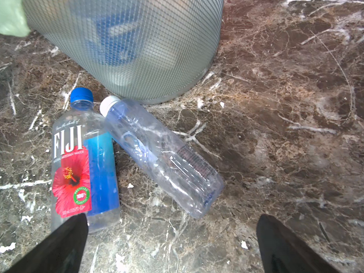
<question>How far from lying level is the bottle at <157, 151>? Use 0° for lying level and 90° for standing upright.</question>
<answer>0 degrees.</answer>
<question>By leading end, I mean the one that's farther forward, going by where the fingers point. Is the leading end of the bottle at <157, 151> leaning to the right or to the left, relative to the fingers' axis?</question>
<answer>Left.</answer>
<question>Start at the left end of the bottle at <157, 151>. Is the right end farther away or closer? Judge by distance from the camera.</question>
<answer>Closer.</answer>
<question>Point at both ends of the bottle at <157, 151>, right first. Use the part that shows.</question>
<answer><212, 205> and <104, 98></answer>
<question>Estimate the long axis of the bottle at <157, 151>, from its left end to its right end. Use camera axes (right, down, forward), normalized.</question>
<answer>[0.74, 0.60, -0.31]</answer>
